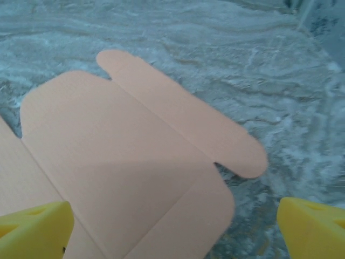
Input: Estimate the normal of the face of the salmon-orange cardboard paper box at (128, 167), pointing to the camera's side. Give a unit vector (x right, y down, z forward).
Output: x=0.02, y=-0.58, z=-0.81
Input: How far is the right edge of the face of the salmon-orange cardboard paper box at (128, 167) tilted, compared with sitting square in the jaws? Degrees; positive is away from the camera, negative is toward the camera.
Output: 2
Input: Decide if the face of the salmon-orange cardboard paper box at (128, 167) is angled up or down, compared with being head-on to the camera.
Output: up
